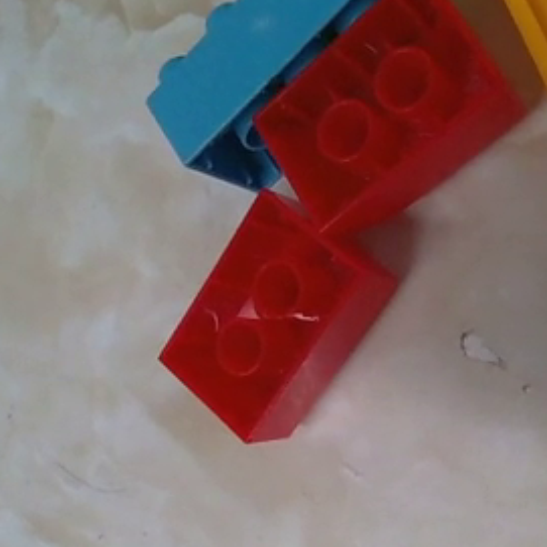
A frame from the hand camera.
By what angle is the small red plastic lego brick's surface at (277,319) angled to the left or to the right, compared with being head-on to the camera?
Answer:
To the left by 28°
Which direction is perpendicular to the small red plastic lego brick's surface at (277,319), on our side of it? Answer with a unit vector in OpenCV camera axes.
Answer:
x=-0.48, y=-0.08, z=-0.87
